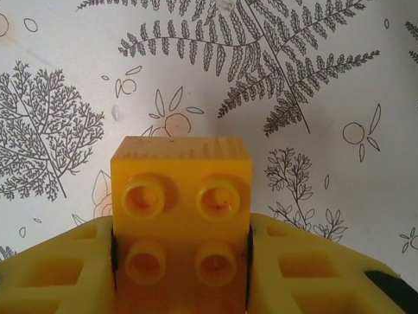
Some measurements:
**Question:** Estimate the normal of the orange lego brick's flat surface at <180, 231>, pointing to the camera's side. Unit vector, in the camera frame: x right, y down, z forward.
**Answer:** x=0.08, y=0.28, z=-0.96

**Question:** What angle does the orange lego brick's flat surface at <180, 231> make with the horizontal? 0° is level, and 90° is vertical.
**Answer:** 6°

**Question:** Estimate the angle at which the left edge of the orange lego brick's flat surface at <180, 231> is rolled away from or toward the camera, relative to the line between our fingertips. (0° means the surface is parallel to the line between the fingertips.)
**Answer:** away by 1°

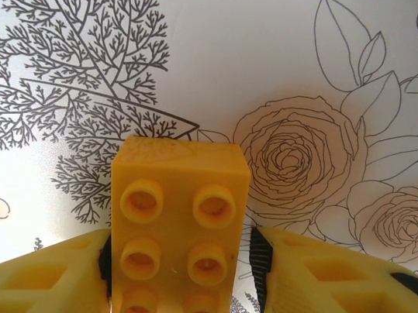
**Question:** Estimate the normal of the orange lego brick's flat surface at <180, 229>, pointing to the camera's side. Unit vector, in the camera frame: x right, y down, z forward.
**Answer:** x=0.07, y=0.37, z=-0.93

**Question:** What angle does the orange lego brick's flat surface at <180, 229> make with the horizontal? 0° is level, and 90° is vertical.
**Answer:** 1°

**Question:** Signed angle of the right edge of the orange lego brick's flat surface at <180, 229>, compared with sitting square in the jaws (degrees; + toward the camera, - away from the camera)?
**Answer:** 1

